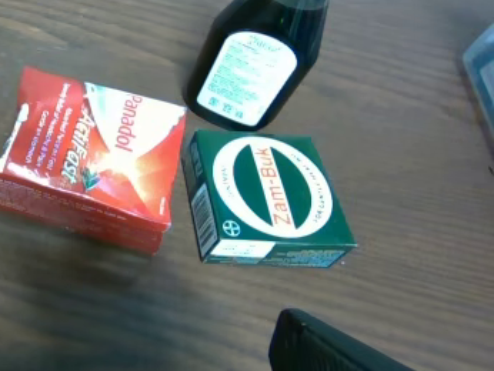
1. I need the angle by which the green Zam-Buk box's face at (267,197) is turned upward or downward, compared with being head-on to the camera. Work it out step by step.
Normal (right, down, forward): x=0.38, y=-0.51, z=-0.77
Result: 33 degrees upward
